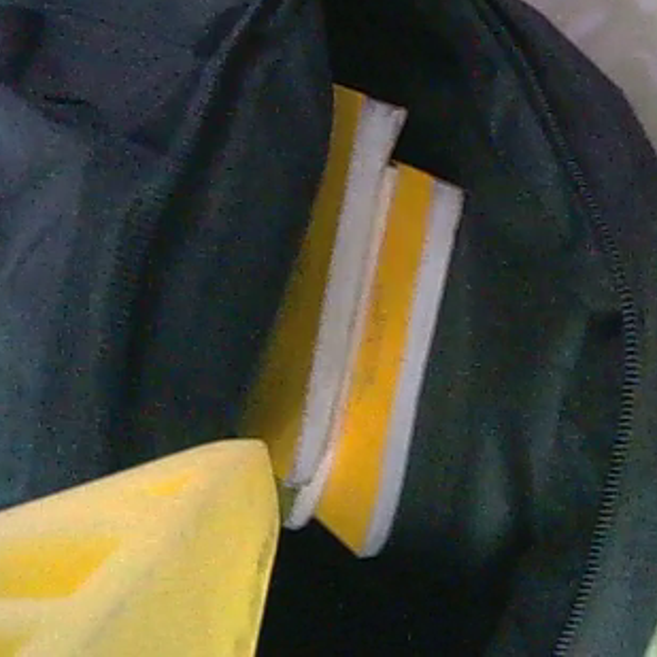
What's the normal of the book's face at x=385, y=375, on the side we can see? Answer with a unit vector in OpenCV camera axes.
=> x=-0.22, y=0.20, z=-0.95
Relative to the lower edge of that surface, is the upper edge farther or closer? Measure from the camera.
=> closer
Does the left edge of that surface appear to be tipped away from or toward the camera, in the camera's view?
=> away from the camera
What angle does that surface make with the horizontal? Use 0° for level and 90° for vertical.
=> 42 degrees
